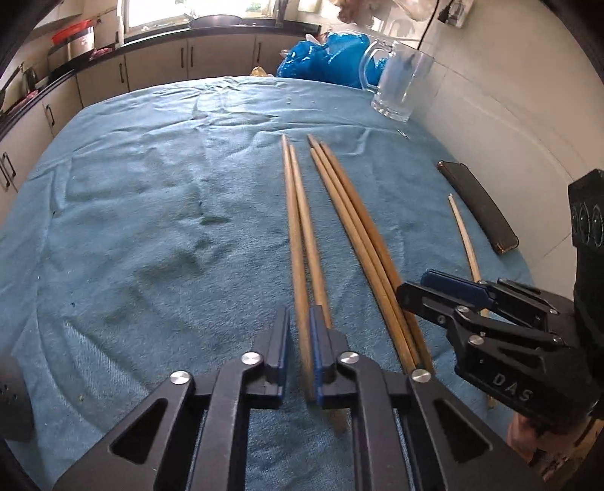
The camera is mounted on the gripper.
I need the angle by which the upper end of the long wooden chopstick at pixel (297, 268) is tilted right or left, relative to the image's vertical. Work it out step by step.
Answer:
Ends: upper (285, 134); lower (310, 400)
Result: Left by 5°.
